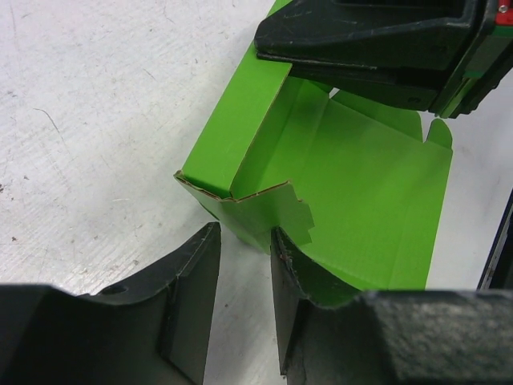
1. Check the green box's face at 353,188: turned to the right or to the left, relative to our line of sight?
Right.
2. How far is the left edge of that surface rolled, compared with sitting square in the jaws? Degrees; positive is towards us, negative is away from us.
11
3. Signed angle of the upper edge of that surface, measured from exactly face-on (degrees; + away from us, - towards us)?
19
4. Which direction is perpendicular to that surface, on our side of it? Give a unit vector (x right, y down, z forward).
(0.18, -0.29, -0.94)
